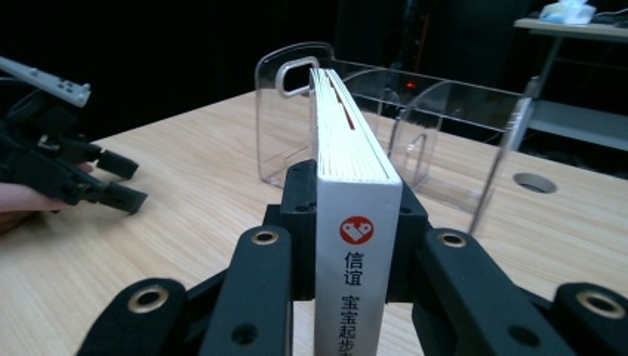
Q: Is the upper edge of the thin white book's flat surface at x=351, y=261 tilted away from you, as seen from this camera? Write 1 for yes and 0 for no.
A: 0
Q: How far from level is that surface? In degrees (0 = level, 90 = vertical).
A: 79°
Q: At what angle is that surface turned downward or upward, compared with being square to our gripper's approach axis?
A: 3° down
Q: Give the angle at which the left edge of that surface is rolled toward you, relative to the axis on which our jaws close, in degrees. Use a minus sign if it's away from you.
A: 0
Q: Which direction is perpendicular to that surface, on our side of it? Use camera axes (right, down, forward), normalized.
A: (0.01, 0.36, -0.93)
